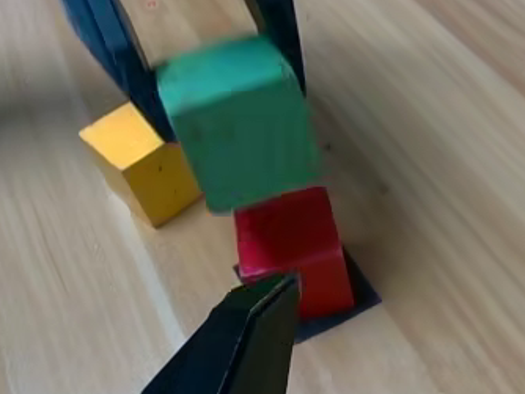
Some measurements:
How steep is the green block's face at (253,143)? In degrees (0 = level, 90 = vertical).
75°
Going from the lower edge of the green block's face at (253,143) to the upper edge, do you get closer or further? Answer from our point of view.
closer
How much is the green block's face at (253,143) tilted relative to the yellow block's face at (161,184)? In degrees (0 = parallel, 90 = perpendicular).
24°
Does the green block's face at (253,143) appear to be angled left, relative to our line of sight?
no
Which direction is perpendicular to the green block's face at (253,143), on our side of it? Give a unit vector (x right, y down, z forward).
x=0.19, y=0.46, z=-0.87
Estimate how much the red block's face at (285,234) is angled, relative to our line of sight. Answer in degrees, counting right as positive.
-14
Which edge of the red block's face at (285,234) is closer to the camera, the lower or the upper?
the lower edge
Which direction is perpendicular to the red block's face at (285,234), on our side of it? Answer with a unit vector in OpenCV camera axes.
x=-0.22, y=-0.64, z=-0.73
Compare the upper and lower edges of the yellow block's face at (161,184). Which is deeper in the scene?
the lower edge
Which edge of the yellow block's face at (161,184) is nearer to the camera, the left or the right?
the left edge
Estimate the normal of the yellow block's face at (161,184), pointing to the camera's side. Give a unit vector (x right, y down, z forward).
x=0.57, y=0.43, z=-0.70
